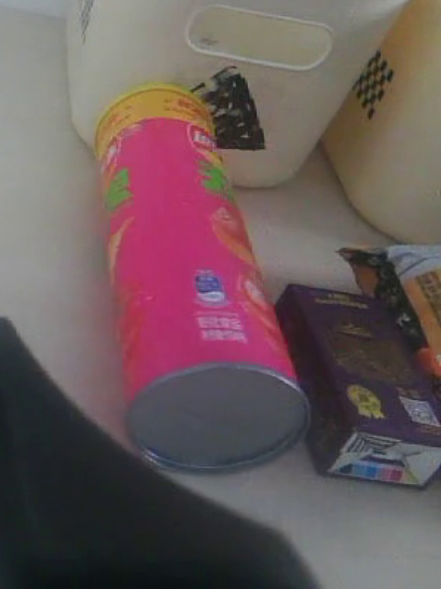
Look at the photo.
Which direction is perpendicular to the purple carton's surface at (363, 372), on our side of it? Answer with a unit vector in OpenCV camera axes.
[0.37, -0.72, -0.59]

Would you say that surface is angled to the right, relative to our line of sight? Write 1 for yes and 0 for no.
1

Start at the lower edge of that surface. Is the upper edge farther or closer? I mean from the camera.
Farther

